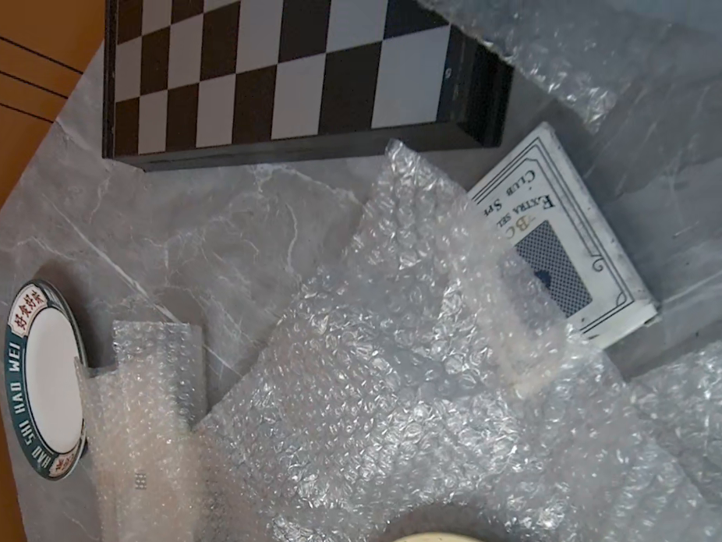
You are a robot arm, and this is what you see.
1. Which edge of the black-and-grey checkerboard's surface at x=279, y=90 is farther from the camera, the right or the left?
the left edge
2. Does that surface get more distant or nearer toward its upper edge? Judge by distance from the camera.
more distant
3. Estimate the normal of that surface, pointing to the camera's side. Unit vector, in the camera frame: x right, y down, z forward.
(-0.60, -0.14, -0.79)
